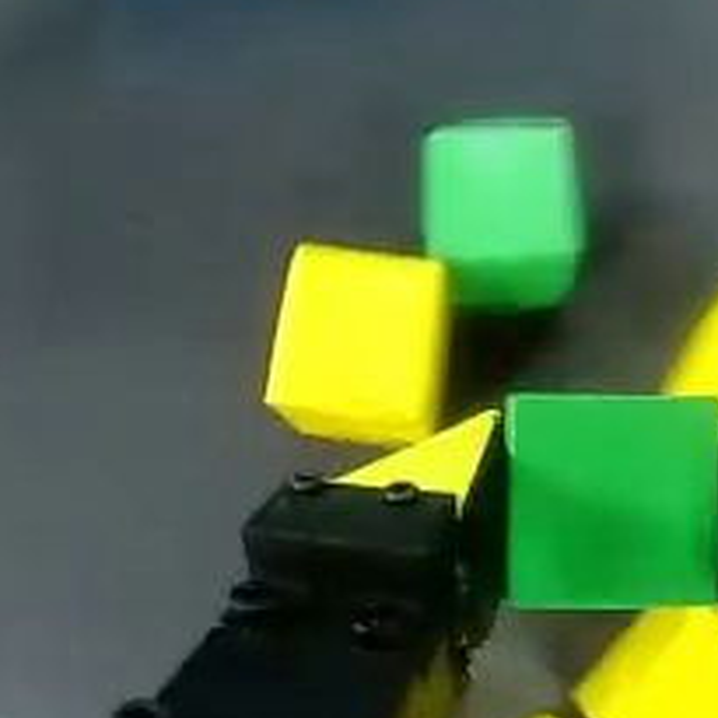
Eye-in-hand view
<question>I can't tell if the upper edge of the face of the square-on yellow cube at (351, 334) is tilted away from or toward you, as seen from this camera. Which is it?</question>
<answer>Away.</answer>
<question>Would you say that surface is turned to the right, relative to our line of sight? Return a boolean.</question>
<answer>False</answer>
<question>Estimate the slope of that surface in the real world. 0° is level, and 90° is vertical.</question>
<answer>4 degrees.</answer>
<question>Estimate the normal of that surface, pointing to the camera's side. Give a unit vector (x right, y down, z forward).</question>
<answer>(-0.16, -0.20, -0.97)</answer>
